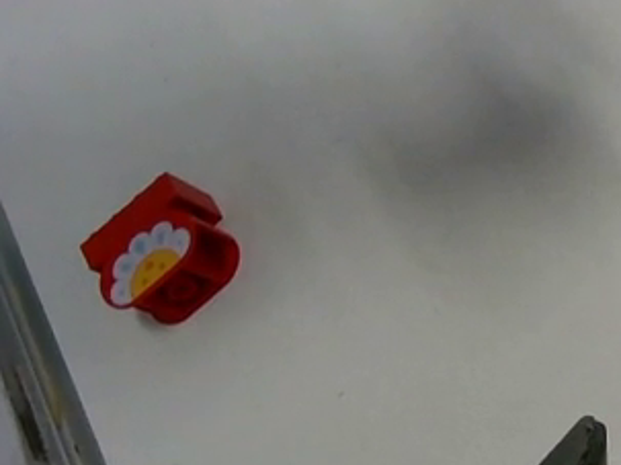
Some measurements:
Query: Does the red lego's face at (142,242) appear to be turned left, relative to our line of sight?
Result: Yes
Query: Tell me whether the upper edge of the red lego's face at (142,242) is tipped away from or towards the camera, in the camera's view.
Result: Away from the camera
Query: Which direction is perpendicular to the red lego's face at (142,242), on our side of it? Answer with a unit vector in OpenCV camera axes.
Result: x=-0.60, y=-0.36, z=-0.71
